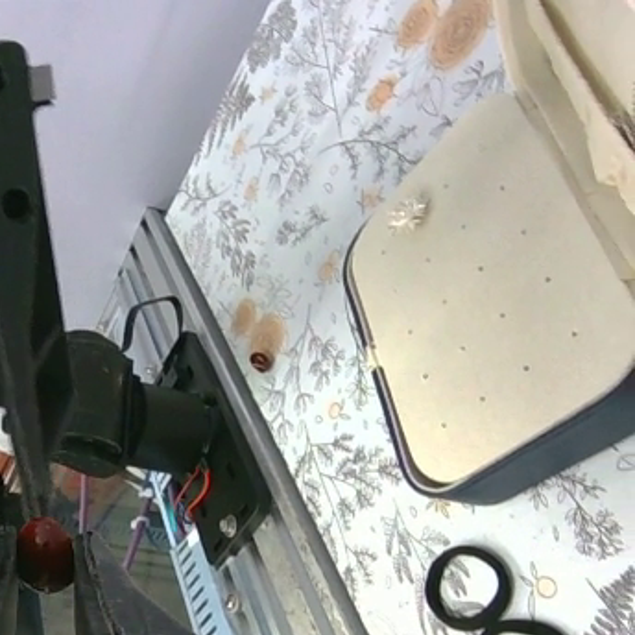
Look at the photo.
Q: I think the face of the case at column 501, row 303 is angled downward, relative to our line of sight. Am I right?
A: no
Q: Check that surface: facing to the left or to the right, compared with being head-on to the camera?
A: left
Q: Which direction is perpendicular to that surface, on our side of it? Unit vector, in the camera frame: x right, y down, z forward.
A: x=-0.79, y=-0.24, z=-0.57
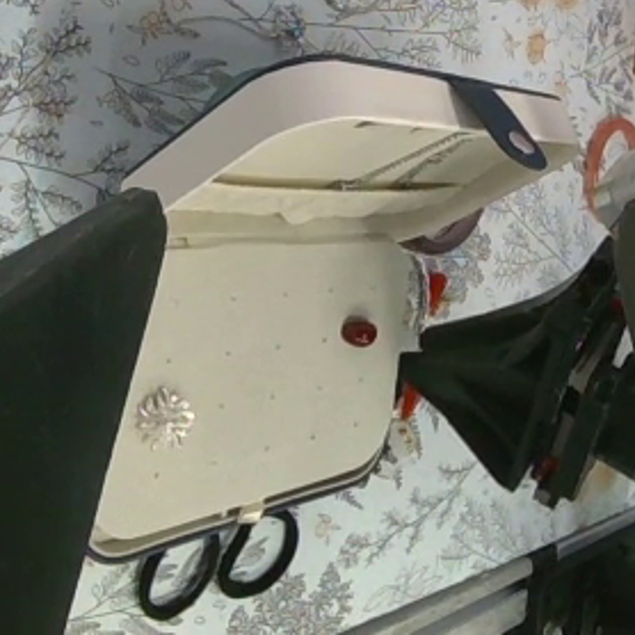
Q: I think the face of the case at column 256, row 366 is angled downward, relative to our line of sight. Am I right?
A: yes
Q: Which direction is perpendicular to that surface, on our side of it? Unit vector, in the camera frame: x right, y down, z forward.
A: x=0.69, y=0.24, z=-0.69
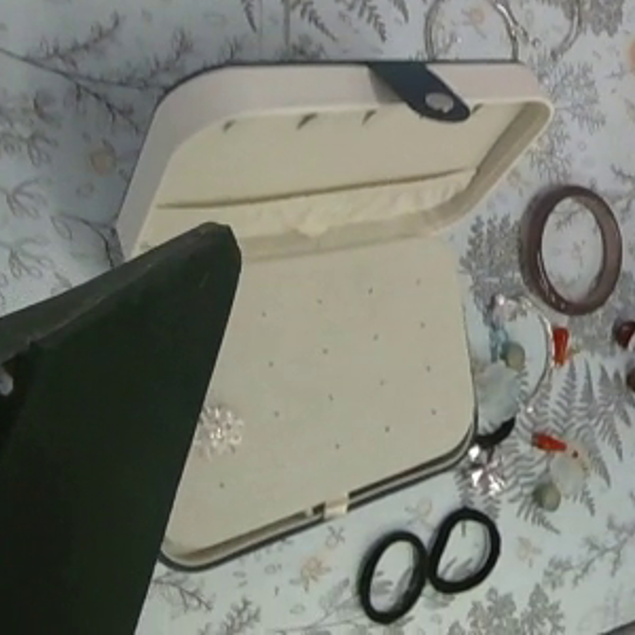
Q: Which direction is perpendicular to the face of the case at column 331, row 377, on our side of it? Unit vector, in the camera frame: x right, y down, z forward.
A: x=0.47, y=0.05, z=-0.88
